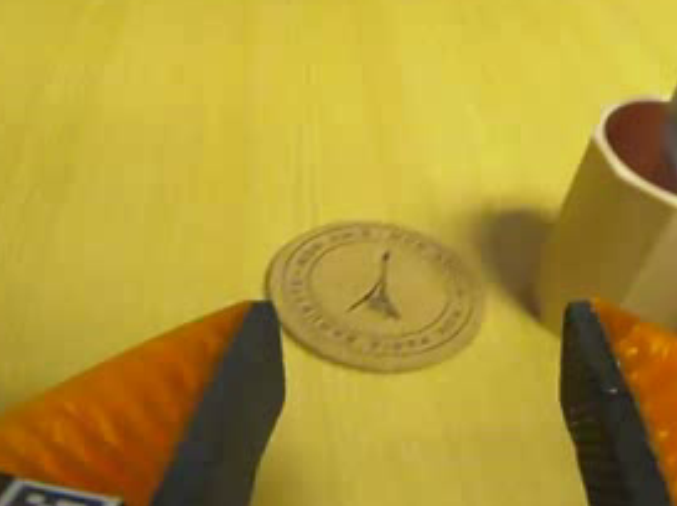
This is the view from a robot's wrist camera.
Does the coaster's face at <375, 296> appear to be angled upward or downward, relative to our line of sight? upward
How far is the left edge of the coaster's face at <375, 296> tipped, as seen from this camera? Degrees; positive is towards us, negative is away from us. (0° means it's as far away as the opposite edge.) 12
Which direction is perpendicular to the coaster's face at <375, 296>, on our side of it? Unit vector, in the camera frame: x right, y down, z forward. [0.14, -0.64, -0.76]
